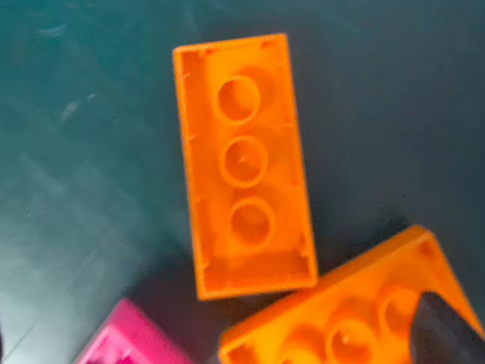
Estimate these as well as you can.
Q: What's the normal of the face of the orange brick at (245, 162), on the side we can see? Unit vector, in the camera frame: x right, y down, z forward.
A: x=0.08, y=0.09, z=-0.99
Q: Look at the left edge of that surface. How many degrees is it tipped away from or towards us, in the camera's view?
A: 5 deg towards us
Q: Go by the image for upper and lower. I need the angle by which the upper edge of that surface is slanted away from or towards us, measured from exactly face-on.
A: 3 deg towards us
